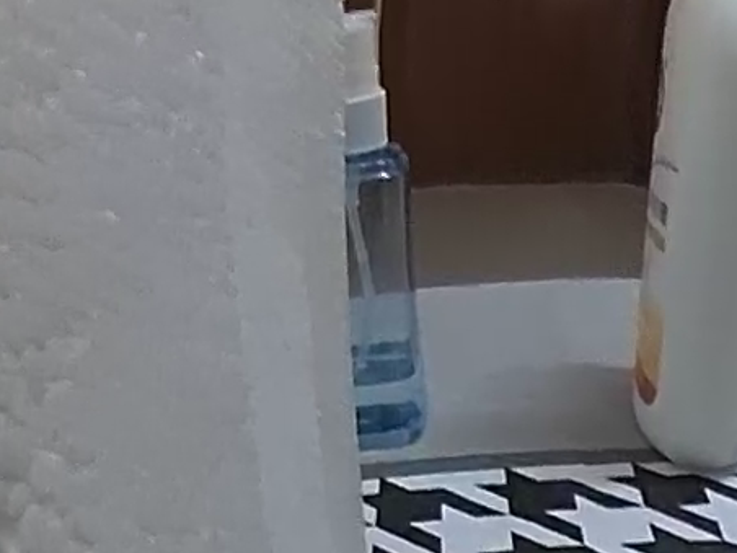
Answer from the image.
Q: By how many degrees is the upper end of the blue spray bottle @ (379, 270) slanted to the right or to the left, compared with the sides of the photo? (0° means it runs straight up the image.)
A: 3 degrees to the left
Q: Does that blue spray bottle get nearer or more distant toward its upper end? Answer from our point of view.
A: Nearer
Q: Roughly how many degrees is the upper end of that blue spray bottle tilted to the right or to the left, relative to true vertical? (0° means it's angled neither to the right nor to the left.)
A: 1 degree to the left
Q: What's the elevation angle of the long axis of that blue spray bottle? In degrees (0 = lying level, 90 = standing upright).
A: 88 degrees
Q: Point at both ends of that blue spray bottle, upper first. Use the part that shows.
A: (373, 90) and (394, 452)
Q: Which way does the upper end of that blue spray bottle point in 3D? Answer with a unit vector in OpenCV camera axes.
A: x=-0.10, y=-0.96, z=-0.27
